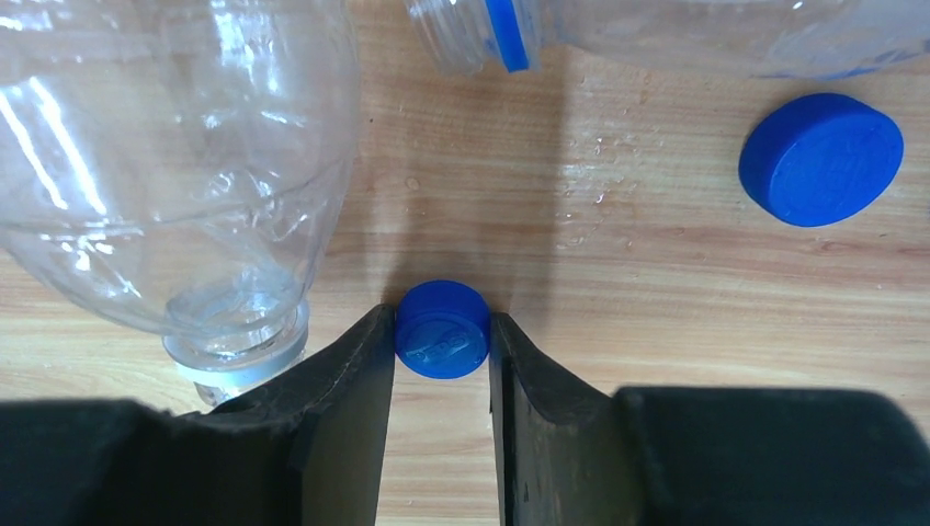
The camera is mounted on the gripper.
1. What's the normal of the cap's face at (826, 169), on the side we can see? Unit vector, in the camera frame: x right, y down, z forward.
(-0.08, 0.53, -0.84)
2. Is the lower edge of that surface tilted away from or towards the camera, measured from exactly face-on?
Away.
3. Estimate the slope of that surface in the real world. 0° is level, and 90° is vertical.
4 degrees.
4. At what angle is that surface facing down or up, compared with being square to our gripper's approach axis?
18 degrees up.
